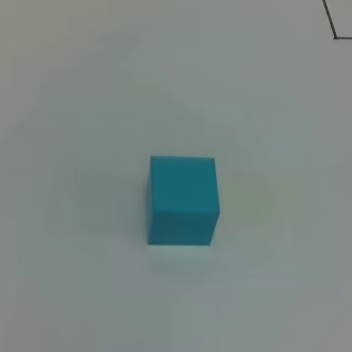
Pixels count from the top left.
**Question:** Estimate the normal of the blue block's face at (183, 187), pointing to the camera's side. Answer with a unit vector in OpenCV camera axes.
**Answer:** [0.10, -0.60, -0.80]

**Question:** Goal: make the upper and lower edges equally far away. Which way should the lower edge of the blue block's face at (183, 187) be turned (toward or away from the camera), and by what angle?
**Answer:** turn it away from the camera by 36°

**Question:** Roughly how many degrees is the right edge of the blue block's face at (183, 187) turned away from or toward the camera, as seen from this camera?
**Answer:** away from the camera by 8°

